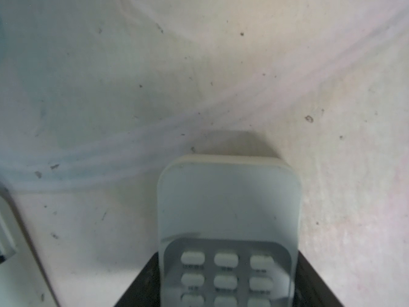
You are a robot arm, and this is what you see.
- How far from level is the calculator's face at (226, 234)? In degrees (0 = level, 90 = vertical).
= 2°.
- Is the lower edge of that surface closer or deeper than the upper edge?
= Deeper.
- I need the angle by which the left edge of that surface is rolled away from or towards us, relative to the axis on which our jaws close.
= 3° away from us.
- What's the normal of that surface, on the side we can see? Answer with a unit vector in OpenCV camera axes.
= [-0.14, 0.18, -0.97]
